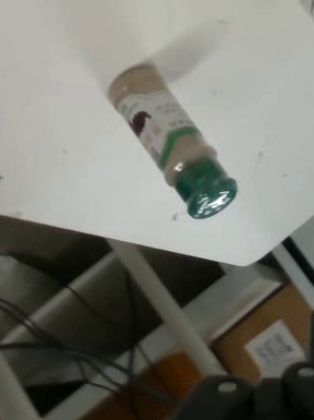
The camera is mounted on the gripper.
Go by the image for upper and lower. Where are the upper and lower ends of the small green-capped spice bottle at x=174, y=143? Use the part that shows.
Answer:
x=125, y=71 and x=220, y=211
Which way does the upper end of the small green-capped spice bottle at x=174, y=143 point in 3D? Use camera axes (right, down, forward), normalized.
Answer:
[-0.49, -0.78, 0.40]
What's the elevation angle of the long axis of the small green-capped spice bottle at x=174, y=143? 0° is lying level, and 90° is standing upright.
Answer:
89 degrees
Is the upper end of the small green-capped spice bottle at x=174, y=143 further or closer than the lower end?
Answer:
Further
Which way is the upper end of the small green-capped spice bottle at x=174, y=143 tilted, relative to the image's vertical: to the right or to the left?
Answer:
Left
